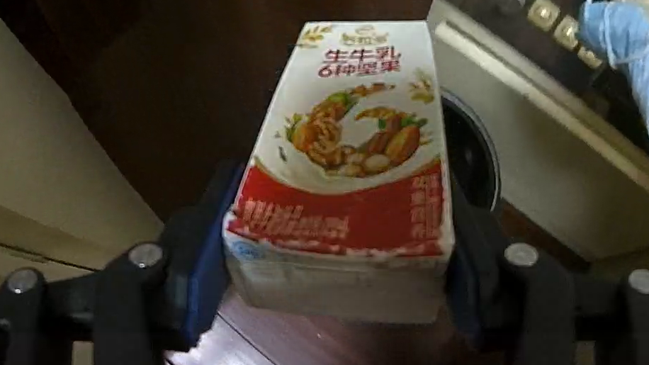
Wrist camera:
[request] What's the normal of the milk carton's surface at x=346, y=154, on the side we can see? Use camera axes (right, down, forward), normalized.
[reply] x=-0.10, y=-0.68, z=-0.73
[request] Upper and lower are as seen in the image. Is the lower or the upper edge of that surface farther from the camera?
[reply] upper
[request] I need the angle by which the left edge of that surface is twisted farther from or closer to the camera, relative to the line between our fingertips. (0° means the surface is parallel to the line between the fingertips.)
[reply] 6° farther
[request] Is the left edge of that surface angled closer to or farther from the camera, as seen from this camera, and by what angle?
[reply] 5° farther
